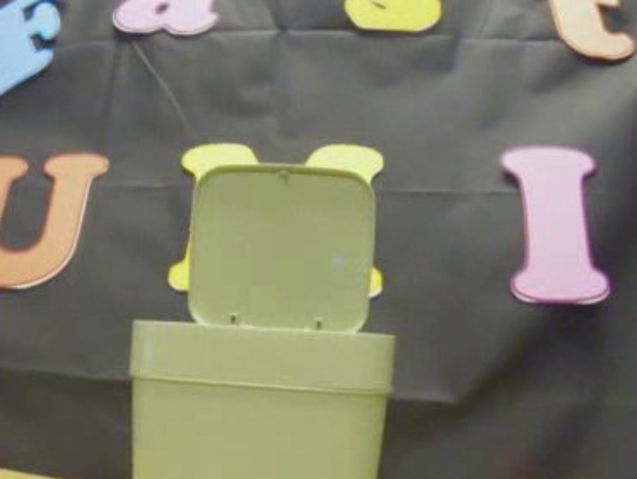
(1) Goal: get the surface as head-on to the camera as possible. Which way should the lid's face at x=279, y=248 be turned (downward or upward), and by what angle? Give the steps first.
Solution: Normal (right, down, forward): (0.08, -0.16, -0.98)
Result: turn it down by 8°
